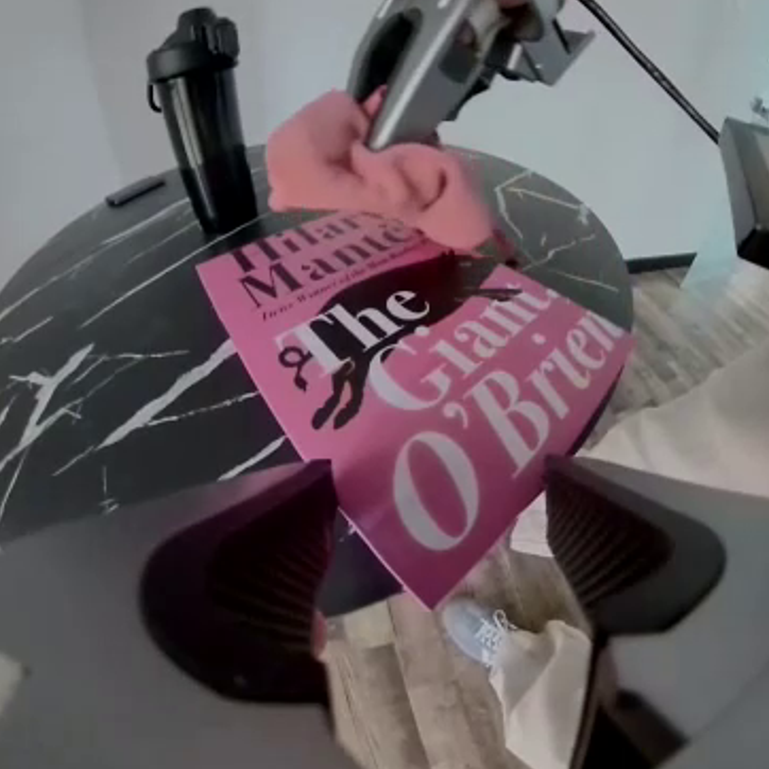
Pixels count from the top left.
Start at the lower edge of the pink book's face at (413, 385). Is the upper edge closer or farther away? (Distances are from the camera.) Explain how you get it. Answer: Normal (right, down, forward): x=-0.08, y=-0.58, z=-0.81
Result: farther away
